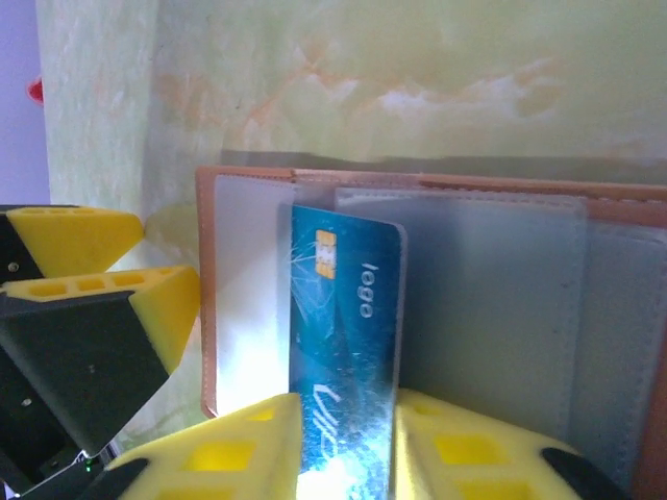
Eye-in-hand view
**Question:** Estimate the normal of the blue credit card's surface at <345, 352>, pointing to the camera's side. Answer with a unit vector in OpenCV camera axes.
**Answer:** [-0.68, 0.09, -0.73]

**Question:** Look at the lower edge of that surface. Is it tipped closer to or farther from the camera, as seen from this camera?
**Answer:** farther

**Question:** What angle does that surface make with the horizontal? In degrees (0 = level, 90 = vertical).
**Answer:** 5 deg

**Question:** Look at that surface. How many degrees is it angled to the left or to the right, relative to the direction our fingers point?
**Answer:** 43 deg left

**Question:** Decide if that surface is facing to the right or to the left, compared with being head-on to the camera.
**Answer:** left

